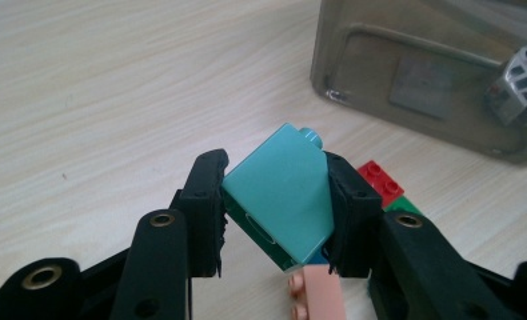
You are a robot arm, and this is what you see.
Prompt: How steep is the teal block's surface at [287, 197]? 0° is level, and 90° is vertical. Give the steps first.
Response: Normal (right, down, forward): (0.07, -0.45, -0.89)
Up: (0.06, -0.51, -0.86)
Result: 4 deg.

